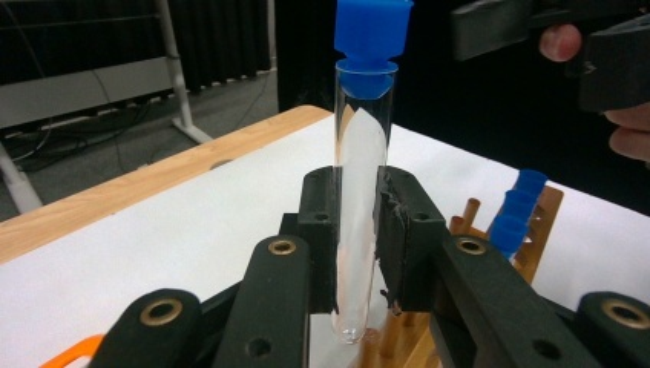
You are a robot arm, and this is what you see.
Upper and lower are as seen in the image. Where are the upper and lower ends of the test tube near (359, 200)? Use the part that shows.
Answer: (367, 61) and (350, 343)
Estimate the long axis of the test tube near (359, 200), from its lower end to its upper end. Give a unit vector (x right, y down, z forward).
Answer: [0.00, -0.86, -0.51]
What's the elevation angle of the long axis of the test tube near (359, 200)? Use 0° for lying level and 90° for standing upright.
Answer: 85°
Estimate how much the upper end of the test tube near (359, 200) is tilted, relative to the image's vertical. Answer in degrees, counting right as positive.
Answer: 3
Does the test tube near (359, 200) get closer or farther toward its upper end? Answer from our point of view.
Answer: closer
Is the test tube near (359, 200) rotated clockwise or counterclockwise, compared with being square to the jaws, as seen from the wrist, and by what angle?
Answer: 0°
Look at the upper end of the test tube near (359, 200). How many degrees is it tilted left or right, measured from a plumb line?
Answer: left by 3°
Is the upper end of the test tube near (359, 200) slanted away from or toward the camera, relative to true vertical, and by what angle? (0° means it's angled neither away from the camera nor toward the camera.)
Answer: away by 4°
